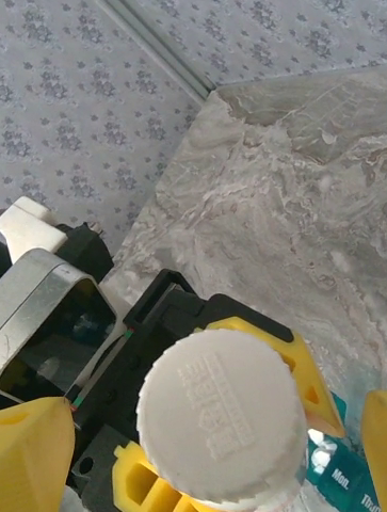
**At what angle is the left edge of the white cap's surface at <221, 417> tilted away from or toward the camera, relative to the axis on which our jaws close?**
away from the camera by 3°

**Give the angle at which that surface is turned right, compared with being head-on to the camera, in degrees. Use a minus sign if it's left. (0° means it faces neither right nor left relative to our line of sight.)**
-3

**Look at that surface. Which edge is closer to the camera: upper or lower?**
the lower edge

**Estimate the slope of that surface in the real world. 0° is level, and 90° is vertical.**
36°

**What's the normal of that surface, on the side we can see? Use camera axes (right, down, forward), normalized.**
(-0.11, -0.58, -0.81)

